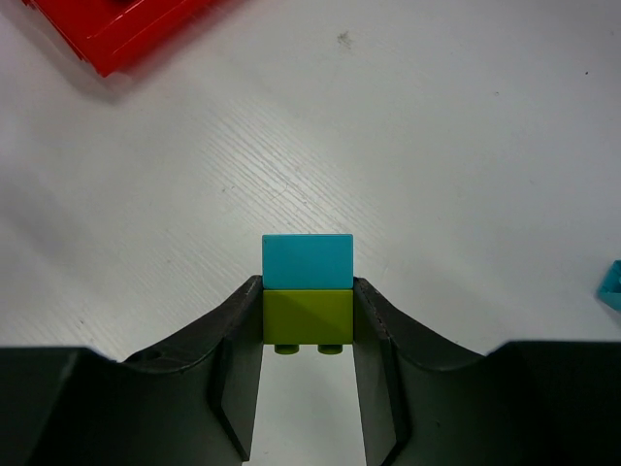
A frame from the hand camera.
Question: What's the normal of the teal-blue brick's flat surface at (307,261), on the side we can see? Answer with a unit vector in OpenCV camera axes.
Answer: [0.00, -0.08, -1.00]

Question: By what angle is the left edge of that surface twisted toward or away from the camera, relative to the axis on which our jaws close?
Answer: 1° toward the camera.

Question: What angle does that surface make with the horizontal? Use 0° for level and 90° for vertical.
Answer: 13°.

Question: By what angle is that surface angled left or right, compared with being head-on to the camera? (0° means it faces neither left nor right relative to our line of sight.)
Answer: 0°.

